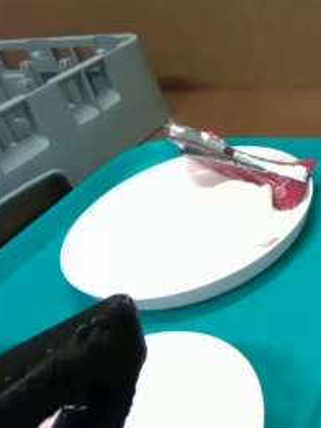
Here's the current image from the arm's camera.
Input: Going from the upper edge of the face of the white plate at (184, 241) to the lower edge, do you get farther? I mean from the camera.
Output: no
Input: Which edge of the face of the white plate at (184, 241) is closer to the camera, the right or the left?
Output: right
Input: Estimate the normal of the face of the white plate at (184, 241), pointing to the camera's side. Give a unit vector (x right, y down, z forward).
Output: [-0.29, -0.81, -0.50]
